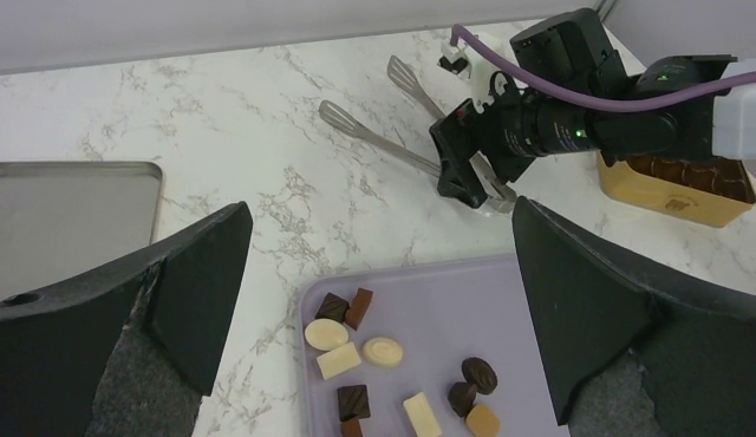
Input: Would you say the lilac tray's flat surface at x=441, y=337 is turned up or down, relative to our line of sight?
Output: Up.
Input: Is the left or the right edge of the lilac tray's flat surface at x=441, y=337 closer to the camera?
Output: Left.
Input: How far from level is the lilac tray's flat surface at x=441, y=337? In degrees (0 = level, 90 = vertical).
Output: 1 degree.
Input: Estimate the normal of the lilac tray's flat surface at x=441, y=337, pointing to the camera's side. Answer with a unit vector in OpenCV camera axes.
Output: x=0.17, y=-0.50, z=-0.85
